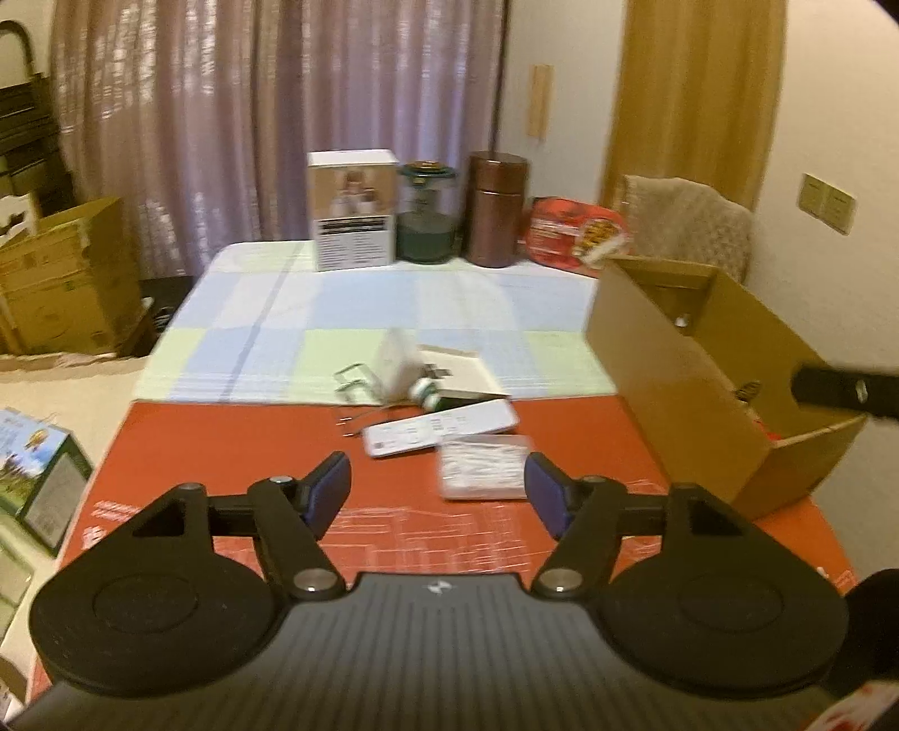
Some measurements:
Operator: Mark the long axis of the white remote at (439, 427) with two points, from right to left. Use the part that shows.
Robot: (515, 408) and (363, 445)
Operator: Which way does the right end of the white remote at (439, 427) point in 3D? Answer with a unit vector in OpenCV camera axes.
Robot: [0.95, -0.20, 0.24]
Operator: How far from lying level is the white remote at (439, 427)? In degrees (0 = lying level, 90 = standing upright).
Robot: 5 deg
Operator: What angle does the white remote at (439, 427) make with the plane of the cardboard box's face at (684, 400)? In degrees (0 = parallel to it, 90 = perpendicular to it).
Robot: 80 deg
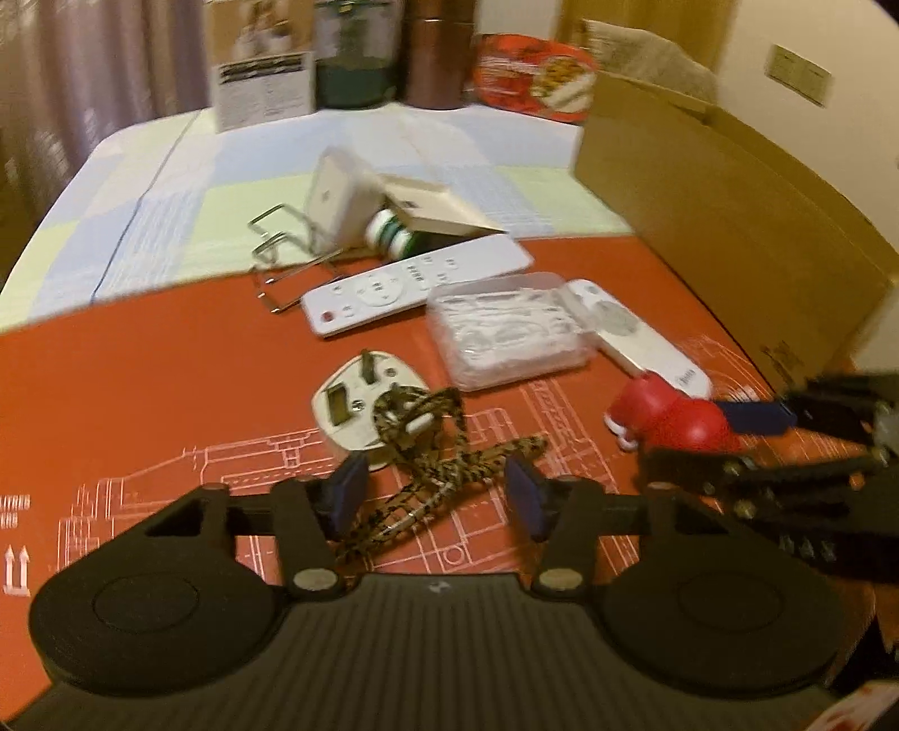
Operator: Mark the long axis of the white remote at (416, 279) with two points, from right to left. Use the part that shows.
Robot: (526, 241) and (308, 322)
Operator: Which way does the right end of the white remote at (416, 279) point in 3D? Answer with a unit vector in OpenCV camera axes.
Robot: [0.85, -0.40, 0.35]
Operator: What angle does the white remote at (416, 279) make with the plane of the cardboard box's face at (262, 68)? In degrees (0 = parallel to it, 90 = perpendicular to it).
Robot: 1 deg
